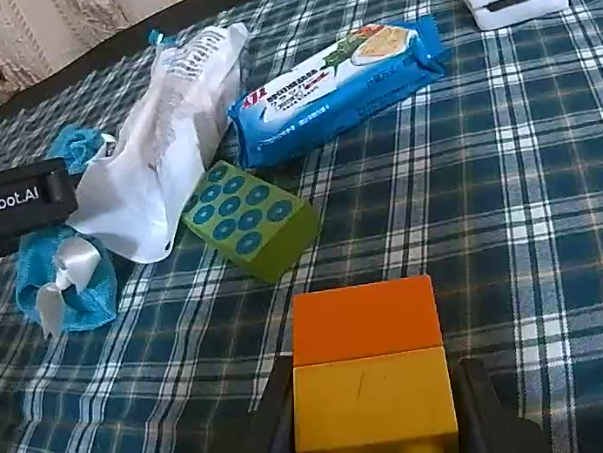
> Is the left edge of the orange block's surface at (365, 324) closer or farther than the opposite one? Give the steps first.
Normal (right, down, forward): [-0.26, -0.65, -0.71]
Result: Farther
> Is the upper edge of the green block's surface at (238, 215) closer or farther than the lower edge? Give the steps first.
Normal (right, down, forward): [-0.44, -0.60, -0.67]
Result: Farther
